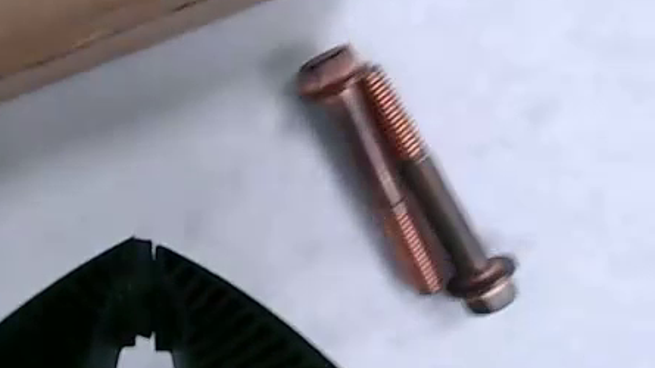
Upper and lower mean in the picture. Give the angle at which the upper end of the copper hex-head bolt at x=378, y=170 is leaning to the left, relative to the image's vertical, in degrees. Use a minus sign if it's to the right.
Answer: 24
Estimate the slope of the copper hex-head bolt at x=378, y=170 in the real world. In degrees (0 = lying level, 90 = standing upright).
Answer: 3°
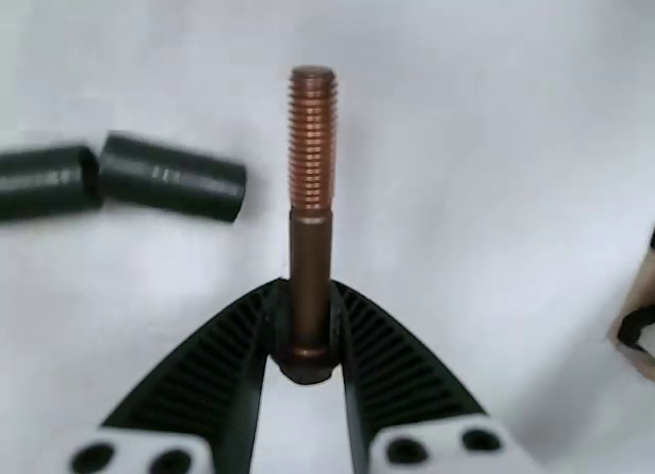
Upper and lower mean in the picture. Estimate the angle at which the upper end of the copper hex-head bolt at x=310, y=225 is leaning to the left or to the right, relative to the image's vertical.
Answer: right by 1°
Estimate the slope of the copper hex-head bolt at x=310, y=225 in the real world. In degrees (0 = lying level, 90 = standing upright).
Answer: 4°
